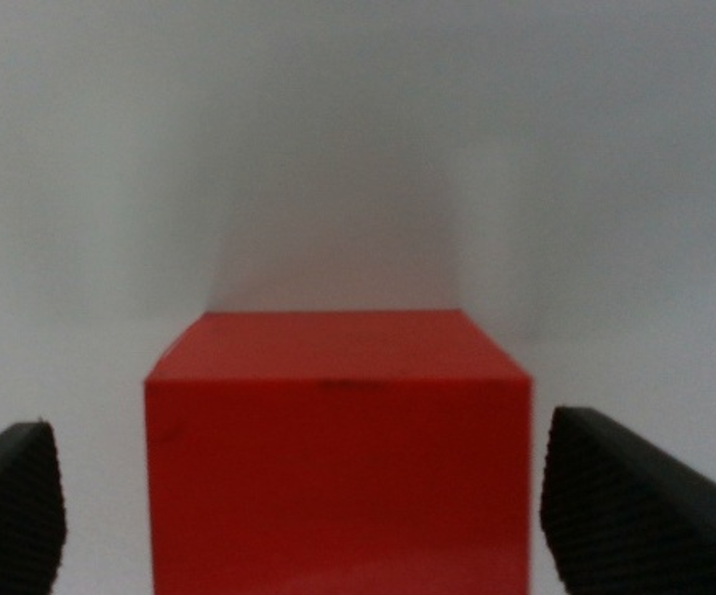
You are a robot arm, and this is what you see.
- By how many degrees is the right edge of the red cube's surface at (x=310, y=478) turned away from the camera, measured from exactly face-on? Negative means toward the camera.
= 3
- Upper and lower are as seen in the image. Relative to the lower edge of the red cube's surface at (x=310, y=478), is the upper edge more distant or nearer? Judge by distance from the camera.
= Nearer
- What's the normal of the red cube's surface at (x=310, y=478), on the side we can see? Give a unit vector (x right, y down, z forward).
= [0.12, 0.10, -0.99]
